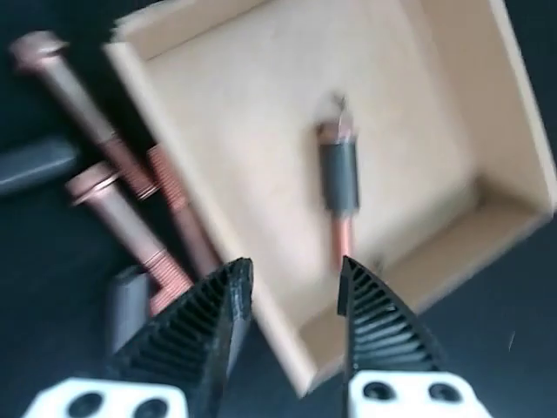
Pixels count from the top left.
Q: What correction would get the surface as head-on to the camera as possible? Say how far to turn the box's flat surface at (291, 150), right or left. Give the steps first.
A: Normal (right, down, forward): (0.32, 0.12, -0.94)
Result: Turn it left by 21 degrees.
